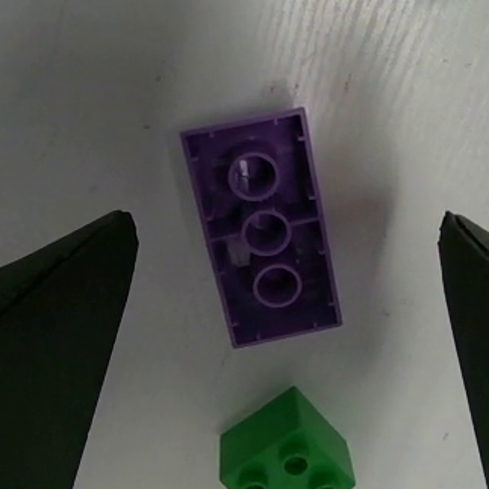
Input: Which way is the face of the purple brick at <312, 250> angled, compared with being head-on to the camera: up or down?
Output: Down
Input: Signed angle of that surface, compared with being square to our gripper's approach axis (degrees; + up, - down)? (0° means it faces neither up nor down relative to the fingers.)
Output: 38
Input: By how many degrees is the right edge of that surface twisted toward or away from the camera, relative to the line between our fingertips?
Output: 7 degrees away from the camera
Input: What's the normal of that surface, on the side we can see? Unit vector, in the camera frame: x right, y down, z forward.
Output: x=0.02, y=0.36, z=-0.93
